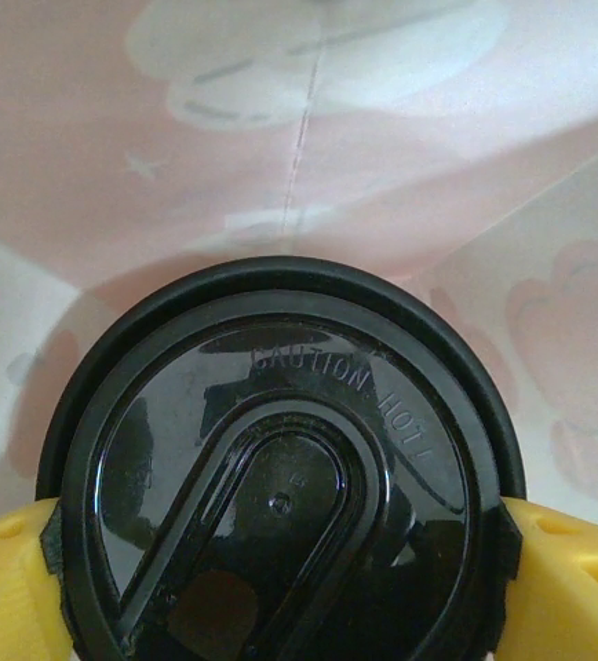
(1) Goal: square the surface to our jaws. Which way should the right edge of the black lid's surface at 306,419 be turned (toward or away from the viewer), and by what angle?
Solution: Turn it toward the viewer by 1 degree
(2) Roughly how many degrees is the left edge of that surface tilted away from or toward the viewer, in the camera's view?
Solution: Toward by 4 degrees
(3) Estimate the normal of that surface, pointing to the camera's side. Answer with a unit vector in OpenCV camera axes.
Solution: (0.05, -0.23, -0.97)
